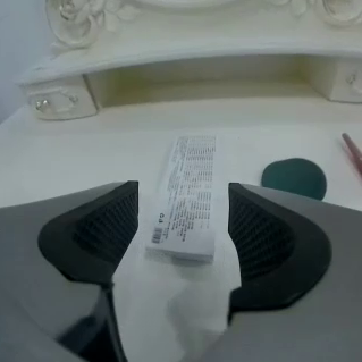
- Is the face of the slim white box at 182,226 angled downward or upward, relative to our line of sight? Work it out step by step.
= Normal (right, down, forward): [-0.16, -0.53, -0.83]
Result: Up
